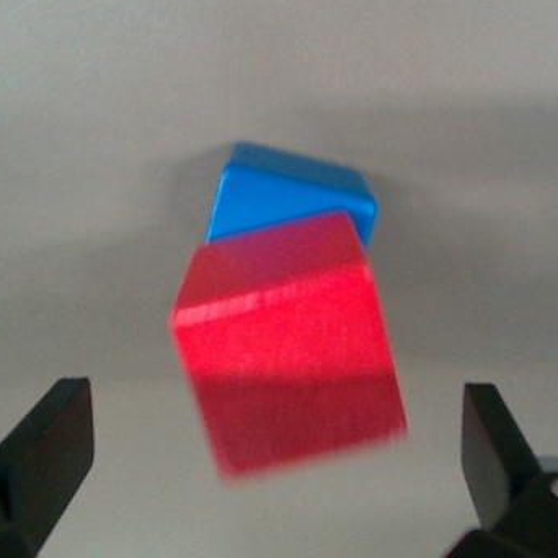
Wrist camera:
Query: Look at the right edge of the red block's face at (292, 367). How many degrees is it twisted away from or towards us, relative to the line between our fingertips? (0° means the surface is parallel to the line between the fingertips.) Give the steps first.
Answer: Normal (right, down, forward): [-0.02, 0.30, -0.95]
Line between the fingertips: [1.00, -0.01, -0.07]
Result: 2 degrees away from us
